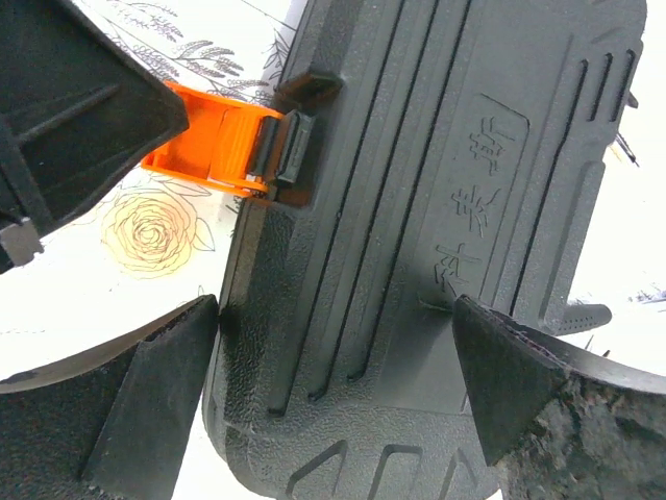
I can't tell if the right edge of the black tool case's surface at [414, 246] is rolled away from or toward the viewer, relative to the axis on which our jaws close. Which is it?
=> Away.
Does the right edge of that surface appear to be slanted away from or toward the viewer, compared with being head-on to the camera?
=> Away.
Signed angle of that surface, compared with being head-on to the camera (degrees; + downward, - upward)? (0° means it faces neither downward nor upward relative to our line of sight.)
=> 6
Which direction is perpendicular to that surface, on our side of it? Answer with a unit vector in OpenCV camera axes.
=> (0.36, 0.10, -0.93)
